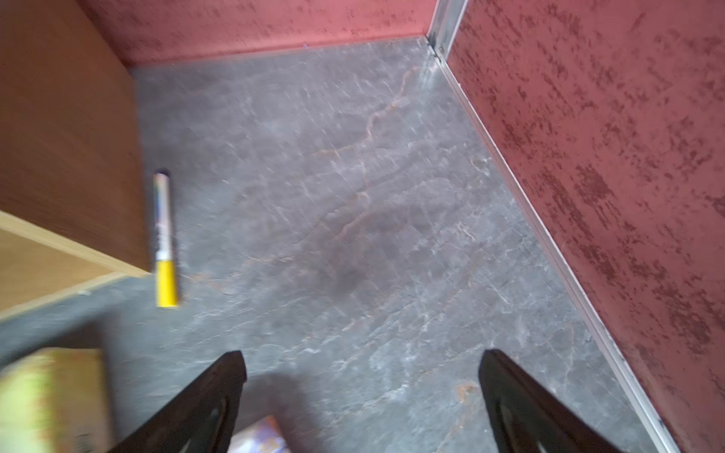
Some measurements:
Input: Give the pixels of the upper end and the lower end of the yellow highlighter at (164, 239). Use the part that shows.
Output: (161, 170) and (166, 308)
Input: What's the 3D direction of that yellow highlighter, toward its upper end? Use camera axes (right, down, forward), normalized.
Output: x=-0.34, y=-0.86, z=0.37
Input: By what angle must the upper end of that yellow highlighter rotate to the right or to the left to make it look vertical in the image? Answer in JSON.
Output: {"turn": "right", "degrees": 2}
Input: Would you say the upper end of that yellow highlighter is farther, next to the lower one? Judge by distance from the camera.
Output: Yes
